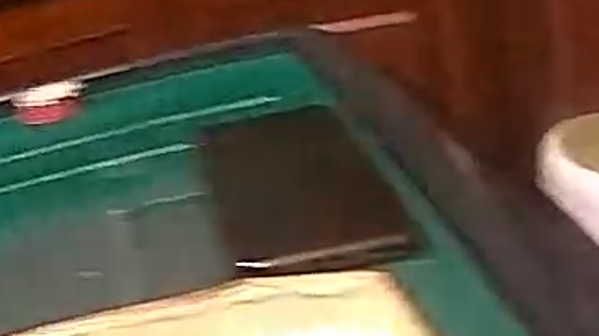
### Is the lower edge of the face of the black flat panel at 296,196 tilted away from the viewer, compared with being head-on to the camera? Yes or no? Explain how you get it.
Normal (right, down, forward): (-0.19, -0.90, -0.39)
Result: No.

